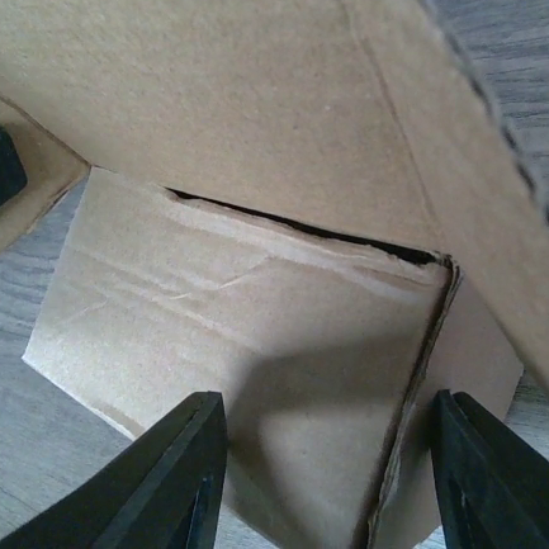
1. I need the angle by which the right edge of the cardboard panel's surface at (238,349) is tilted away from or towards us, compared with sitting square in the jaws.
28 degrees towards us
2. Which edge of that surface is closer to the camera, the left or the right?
the right edge
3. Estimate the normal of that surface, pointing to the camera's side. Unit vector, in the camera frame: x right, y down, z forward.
[-0.55, -0.20, -0.81]
